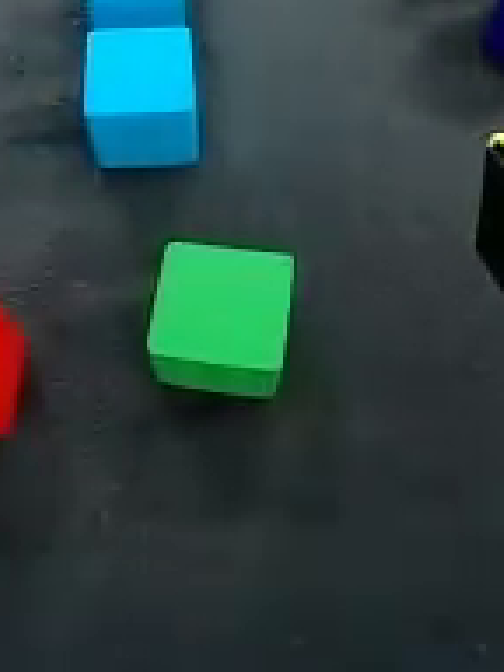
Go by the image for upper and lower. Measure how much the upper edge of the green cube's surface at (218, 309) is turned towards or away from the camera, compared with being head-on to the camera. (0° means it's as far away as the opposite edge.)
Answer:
20° away from the camera
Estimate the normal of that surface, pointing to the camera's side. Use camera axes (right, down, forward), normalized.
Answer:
x=0.04, y=-0.31, z=-0.95
